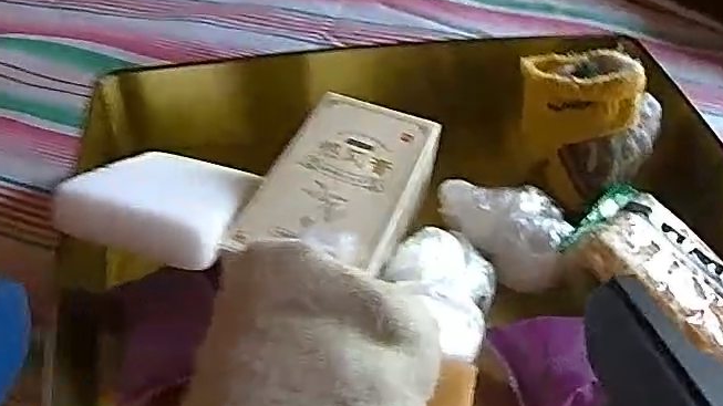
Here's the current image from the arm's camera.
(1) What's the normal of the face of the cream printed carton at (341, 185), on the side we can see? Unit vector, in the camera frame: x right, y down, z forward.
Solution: [0.09, -0.67, -0.74]
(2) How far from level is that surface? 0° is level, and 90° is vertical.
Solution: 1 degree.
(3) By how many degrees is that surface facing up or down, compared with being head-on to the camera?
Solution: Up by 44 degrees.
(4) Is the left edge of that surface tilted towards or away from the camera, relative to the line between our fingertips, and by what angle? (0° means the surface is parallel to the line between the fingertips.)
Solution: Towards by 1 degree.
